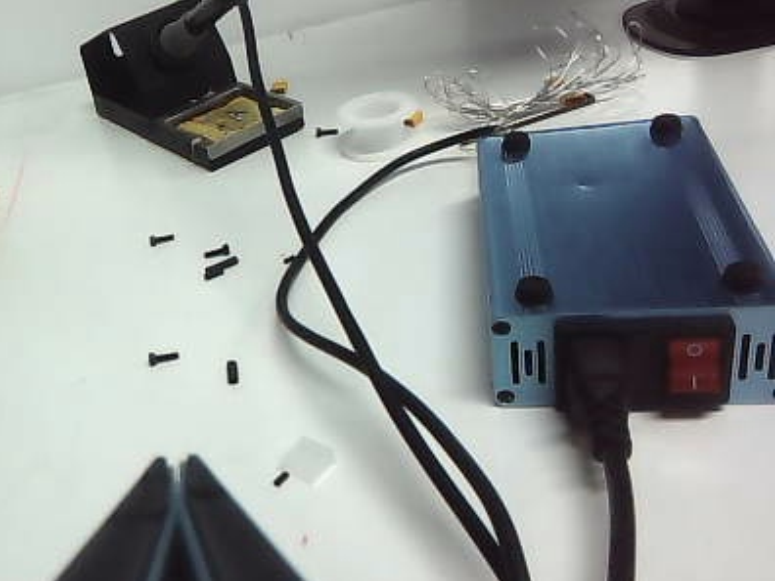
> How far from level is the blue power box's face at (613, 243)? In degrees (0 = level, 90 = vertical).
0 degrees
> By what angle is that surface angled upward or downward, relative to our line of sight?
Up by 58 degrees
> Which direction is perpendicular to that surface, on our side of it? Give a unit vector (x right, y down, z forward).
[-0.08, -0.82, -0.56]
